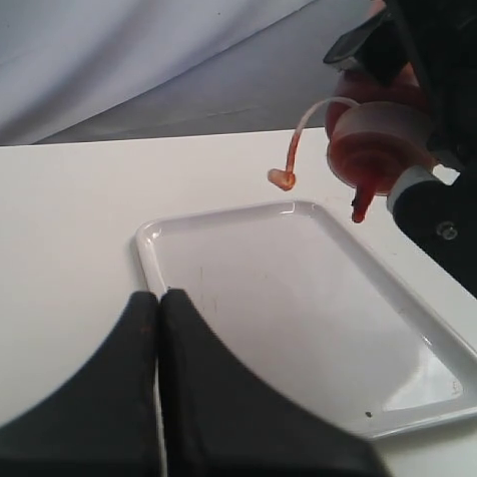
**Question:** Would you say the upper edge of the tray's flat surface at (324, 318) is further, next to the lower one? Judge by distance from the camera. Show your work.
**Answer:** Normal (right, down, forward): x=0.05, y=-0.82, z=-0.58
Result: Yes

